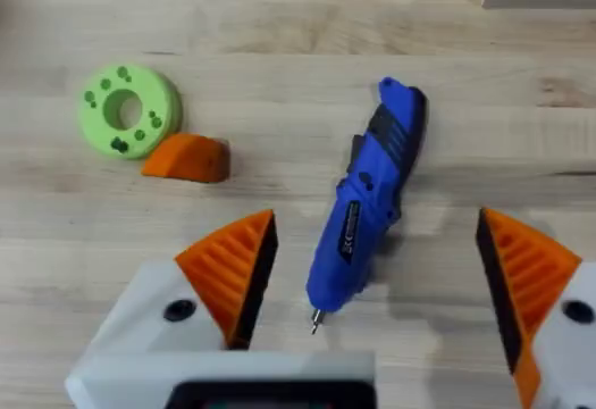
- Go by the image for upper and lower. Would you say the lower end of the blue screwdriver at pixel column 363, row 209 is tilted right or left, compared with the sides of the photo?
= left
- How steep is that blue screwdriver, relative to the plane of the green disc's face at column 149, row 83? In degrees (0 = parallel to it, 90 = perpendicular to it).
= 3°
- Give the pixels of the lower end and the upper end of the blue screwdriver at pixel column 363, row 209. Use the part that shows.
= column 311, row 332 and column 414, row 87
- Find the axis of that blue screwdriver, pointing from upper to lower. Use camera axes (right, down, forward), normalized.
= [-0.39, 0.92, 0.03]
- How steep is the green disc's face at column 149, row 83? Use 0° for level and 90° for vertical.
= 0°
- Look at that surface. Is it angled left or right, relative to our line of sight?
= left
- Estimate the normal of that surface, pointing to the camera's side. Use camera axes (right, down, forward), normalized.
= [-0.24, 0.00, -0.97]
